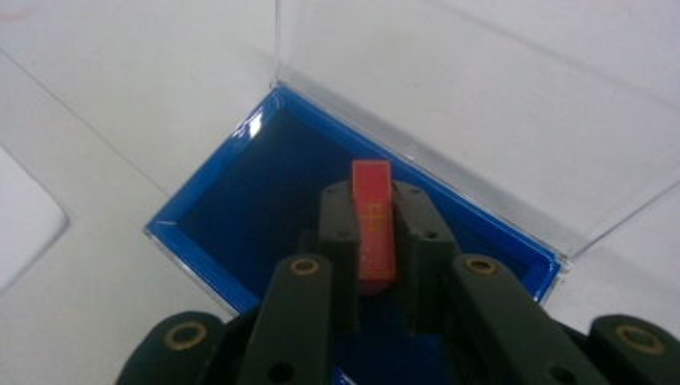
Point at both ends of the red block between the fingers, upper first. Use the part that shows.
(370,160) and (380,294)
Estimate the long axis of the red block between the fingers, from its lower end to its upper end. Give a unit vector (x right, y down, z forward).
x=-0.03, y=-0.91, z=0.40
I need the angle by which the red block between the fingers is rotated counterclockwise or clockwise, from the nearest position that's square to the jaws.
counterclockwise by 2°
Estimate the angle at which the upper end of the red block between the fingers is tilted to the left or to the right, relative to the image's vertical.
to the left by 4°
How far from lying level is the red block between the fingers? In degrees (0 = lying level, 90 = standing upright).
3°
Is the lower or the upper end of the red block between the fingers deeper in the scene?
the upper end
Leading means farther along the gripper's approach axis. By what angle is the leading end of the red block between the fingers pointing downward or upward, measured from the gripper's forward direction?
upward by 48°
